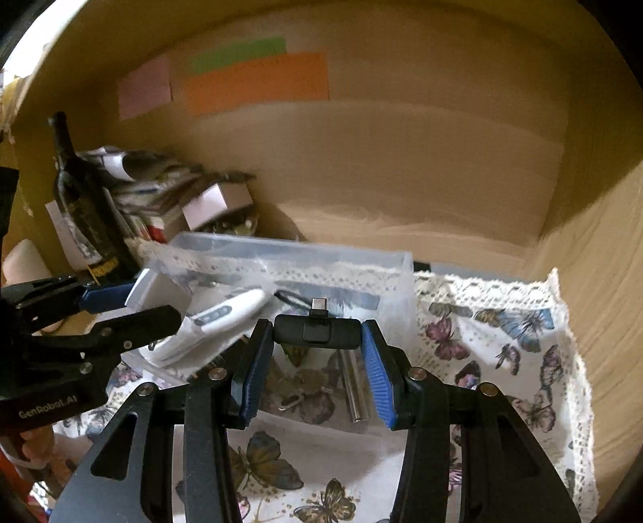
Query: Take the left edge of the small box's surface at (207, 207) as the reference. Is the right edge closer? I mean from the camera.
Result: Yes
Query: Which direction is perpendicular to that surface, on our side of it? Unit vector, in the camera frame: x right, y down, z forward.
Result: x=-0.17, y=0.37, z=-0.91
